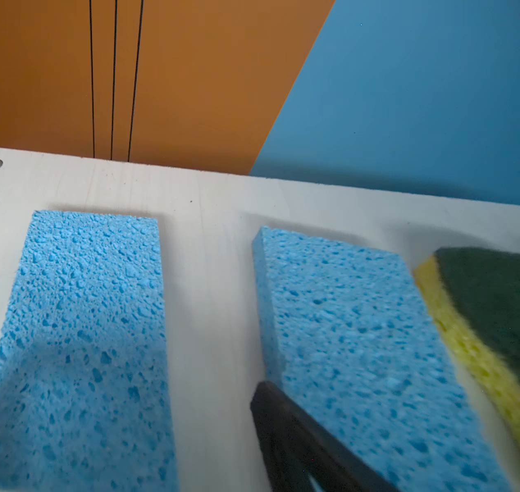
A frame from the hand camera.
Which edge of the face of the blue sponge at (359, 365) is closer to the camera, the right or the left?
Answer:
left
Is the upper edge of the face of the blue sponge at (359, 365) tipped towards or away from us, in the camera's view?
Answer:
away
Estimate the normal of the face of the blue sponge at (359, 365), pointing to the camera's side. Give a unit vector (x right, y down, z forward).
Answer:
(0.40, -0.60, -0.69)
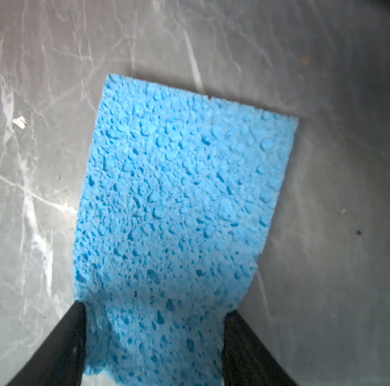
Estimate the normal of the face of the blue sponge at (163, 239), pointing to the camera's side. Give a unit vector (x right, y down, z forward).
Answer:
(0.02, 0.05, -1.00)
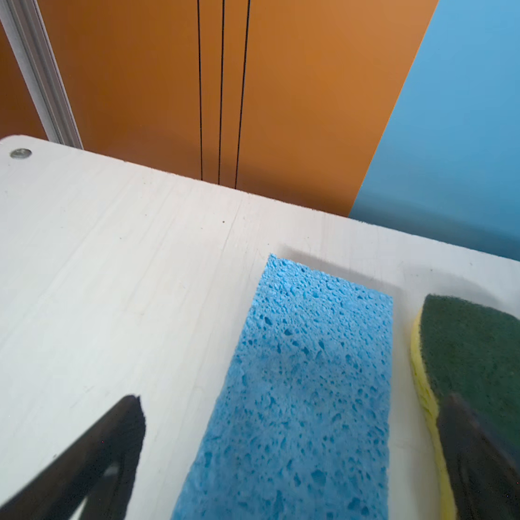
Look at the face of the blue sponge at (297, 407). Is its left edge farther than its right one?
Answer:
nope
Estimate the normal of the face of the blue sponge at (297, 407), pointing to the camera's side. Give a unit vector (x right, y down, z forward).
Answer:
(0.11, -0.61, -0.79)
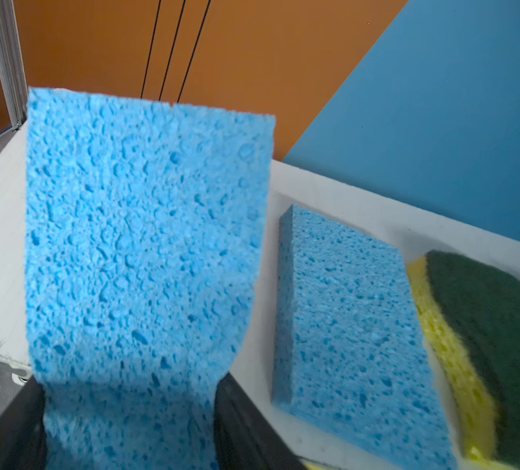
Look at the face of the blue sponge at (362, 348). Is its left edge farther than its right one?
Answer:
nope
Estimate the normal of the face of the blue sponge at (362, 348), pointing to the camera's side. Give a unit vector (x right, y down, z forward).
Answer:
(0.51, -0.52, -0.69)
